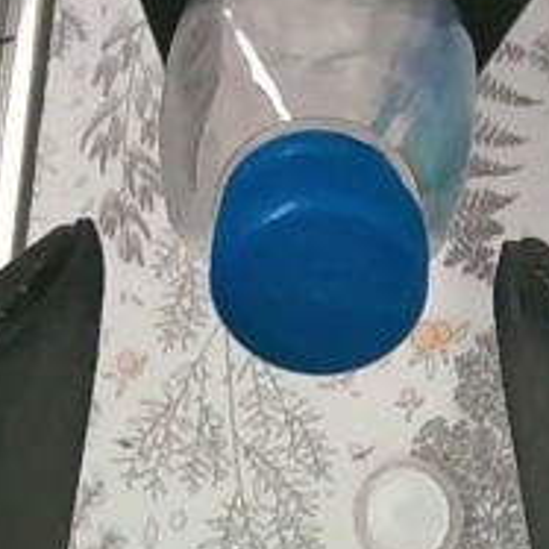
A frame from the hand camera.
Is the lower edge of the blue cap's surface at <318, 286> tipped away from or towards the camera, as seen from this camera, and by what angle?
Away by 27 degrees
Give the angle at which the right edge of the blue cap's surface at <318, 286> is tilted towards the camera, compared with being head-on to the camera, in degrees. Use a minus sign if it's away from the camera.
-3
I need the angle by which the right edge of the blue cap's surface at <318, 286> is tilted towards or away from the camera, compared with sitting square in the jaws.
Away by 3 degrees
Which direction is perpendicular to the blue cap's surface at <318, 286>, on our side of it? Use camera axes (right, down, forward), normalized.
(0.02, 0.44, -0.90)
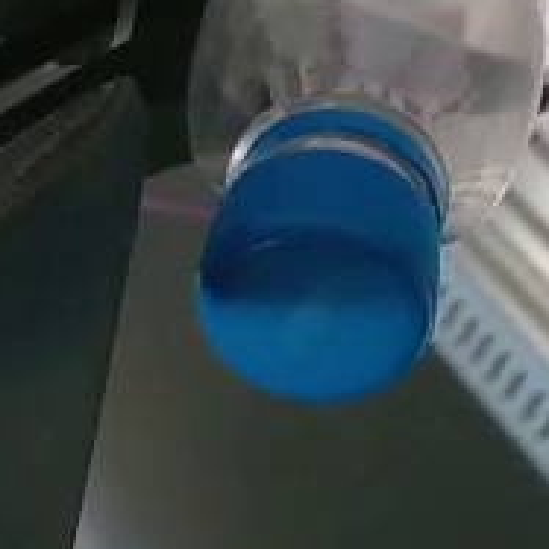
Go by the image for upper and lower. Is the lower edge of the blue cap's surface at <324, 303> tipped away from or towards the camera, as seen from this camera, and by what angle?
Away by 32 degrees
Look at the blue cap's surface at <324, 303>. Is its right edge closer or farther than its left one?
Closer
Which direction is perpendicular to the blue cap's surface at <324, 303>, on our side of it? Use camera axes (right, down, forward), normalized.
(-0.22, 0.49, -0.84)
